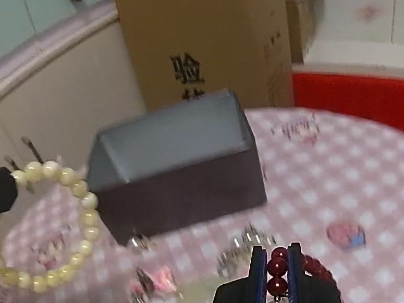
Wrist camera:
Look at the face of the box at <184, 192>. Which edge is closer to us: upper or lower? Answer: the upper edge
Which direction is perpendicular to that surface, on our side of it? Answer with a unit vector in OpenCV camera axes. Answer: (0.10, 0.57, -0.81)
